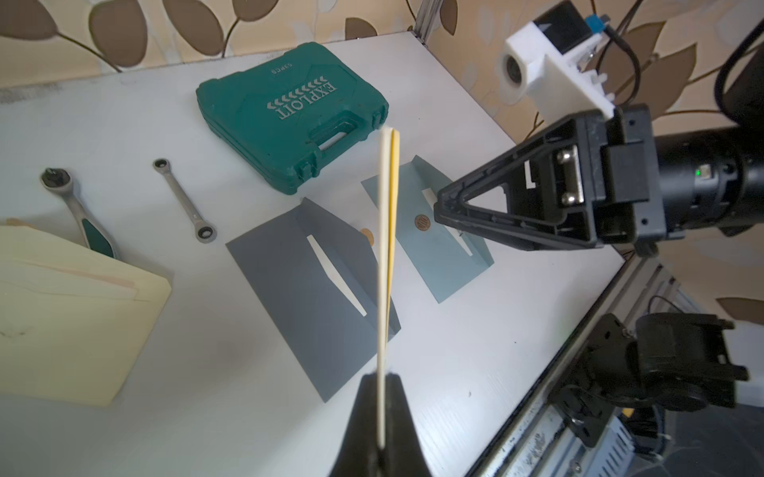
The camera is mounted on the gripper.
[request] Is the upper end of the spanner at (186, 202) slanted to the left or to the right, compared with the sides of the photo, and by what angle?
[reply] 34 deg to the left.
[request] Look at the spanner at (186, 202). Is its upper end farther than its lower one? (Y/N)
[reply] Y
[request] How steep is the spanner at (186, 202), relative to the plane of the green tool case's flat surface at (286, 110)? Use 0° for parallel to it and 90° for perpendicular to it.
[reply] 1 deg.
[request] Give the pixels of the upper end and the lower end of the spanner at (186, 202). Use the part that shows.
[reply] (157, 159) and (211, 241)
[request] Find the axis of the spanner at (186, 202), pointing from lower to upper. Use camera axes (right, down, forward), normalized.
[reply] [-0.65, -0.73, 0.21]
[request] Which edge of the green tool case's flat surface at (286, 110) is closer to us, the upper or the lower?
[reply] The lower edge.
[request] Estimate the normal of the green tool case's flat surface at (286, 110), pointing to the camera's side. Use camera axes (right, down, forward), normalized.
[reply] [0.25, -0.44, -0.86]
